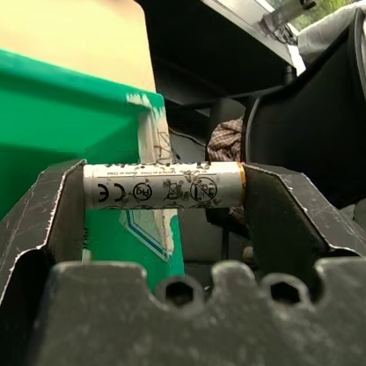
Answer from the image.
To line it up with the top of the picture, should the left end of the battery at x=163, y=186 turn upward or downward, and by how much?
turn it 1 degree up
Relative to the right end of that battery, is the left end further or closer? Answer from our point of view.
closer
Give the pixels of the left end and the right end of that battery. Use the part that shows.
x=83, y=188 and x=245, y=184
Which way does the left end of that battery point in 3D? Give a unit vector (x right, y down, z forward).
x=-0.98, y=0.03, z=-0.22
